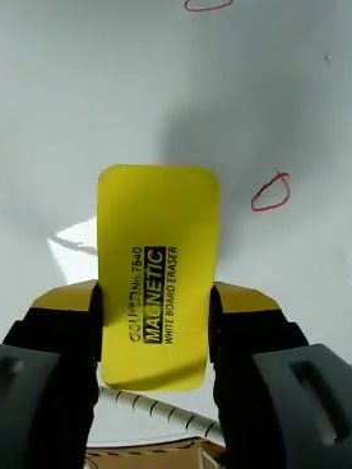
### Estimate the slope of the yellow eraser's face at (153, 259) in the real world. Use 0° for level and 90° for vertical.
13 degrees

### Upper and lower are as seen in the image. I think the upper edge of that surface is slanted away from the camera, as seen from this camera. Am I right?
Nope

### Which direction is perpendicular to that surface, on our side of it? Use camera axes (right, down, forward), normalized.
[0.13, 0.09, -0.99]

